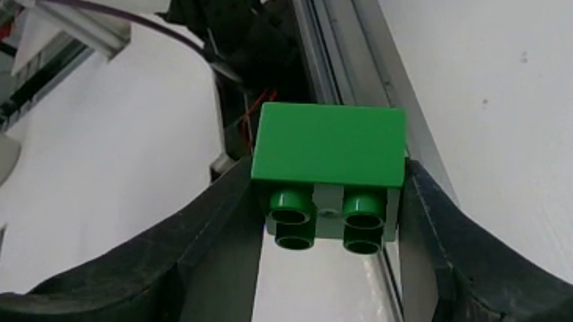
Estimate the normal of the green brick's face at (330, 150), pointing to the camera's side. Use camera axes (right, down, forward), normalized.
[-0.07, -0.38, -0.92]

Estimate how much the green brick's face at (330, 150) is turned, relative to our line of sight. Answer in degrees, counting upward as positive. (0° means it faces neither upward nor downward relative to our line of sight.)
24

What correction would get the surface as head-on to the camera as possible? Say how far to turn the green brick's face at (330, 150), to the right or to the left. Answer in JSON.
{"turn": "right", "degrees": 1}

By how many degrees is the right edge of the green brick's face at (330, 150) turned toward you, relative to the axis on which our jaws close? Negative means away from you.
-2

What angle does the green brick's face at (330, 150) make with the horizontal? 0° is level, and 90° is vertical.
38°

